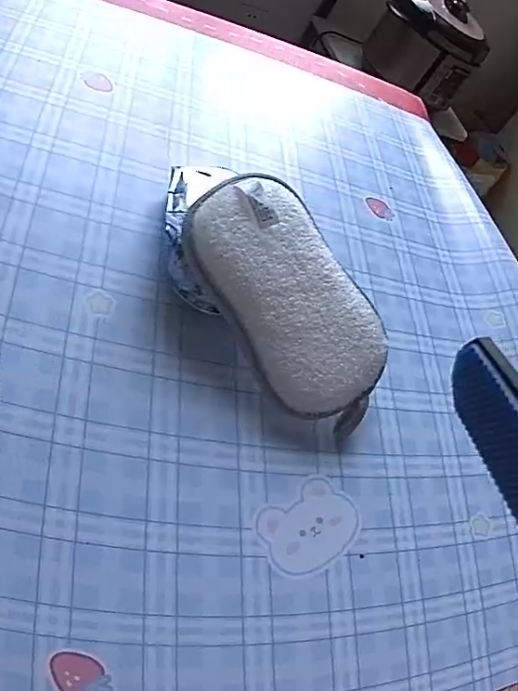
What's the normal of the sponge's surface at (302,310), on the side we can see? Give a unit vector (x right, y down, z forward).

(0.37, -0.10, -0.92)

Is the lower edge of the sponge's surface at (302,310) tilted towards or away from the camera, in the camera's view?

Towards

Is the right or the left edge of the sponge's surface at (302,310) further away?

Right

